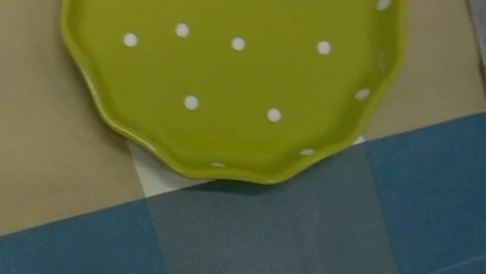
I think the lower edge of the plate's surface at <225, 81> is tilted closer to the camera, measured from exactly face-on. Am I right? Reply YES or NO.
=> YES
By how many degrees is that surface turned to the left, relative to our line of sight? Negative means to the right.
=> -23
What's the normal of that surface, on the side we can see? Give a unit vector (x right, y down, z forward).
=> x=0.39, y=-0.27, z=-0.88
